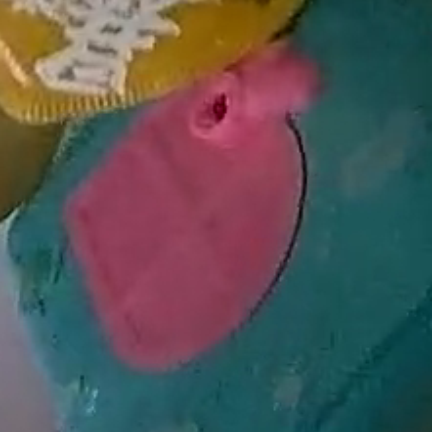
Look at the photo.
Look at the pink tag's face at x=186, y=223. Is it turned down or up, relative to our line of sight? Up.
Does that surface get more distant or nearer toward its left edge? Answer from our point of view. More distant.
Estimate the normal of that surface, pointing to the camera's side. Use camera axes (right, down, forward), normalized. (-0.77, -0.30, -0.56)
